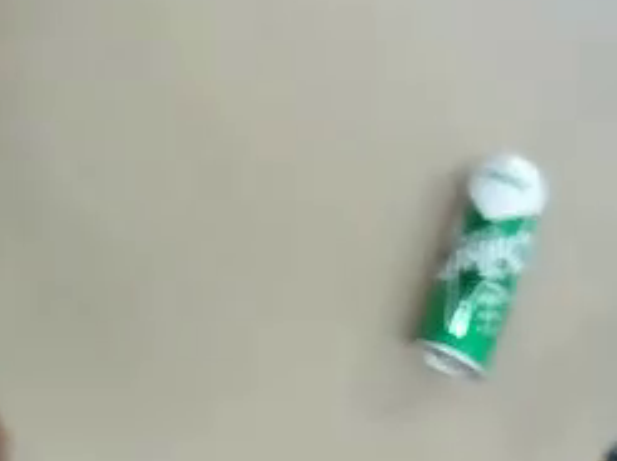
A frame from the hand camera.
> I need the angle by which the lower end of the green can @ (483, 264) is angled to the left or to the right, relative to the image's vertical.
20 degrees left
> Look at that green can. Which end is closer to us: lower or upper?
lower
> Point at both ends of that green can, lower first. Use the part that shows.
(441, 371) and (518, 155)
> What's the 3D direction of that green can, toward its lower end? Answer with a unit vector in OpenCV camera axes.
[-0.40, 0.88, -0.26]
